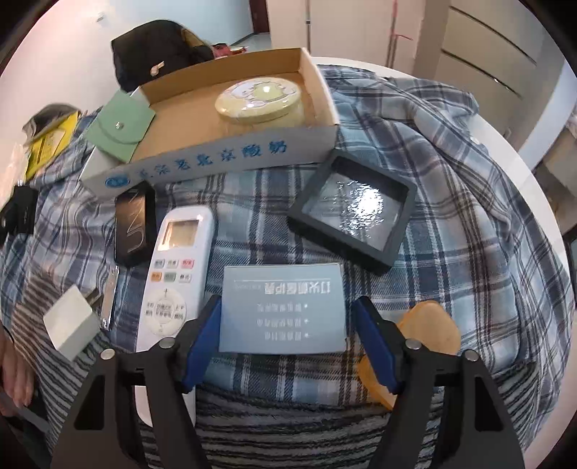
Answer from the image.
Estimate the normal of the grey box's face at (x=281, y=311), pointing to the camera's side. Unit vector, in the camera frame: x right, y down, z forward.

[-0.08, -0.47, -0.88]

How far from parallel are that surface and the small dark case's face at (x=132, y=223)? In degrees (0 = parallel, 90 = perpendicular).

2°.

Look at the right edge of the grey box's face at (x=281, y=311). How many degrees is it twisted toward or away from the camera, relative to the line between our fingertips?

Toward by 5°.

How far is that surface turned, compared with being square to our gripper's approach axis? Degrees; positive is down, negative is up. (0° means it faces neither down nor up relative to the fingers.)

-41

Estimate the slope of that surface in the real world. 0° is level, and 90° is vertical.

3°.

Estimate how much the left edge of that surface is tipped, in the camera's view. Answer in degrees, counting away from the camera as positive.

6

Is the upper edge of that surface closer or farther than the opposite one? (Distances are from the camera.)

Farther.

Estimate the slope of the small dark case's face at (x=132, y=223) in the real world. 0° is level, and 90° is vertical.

1°.

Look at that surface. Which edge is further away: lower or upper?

Upper.

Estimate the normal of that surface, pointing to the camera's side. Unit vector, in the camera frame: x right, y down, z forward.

[-0.05, -0.45, -0.89]

